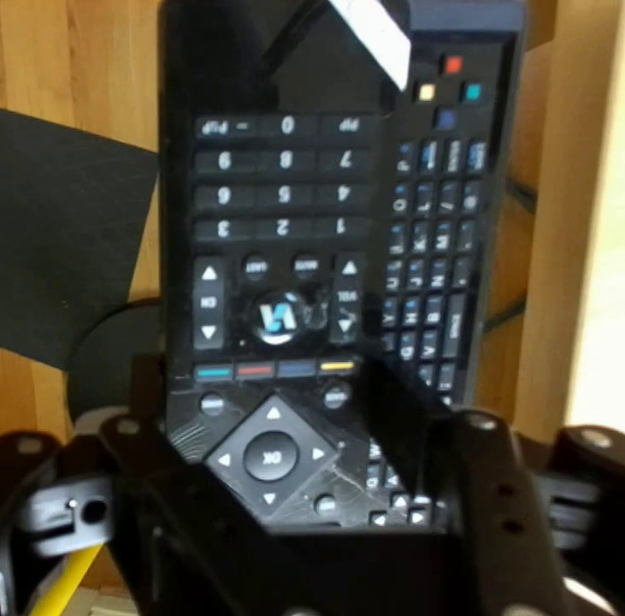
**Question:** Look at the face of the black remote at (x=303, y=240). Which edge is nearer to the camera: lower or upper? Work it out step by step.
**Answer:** Normal (right, down, forward): (0.34, 0.24, -0.91)
Result: Upper.

